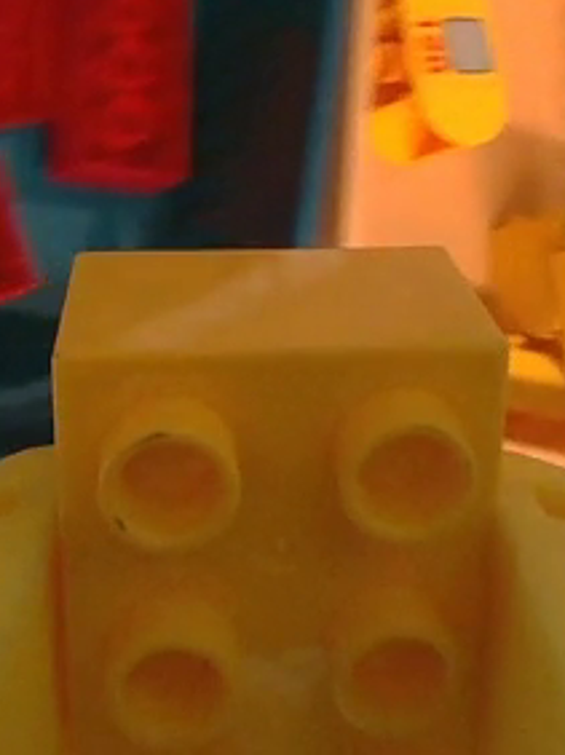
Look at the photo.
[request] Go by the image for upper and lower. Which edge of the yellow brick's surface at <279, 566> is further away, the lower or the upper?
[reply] the lower edge
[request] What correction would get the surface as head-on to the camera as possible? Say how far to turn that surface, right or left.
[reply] turn it 7 deg left
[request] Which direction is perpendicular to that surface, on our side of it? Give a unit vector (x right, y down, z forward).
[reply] x=0.10, y=0.41, z=-0.91
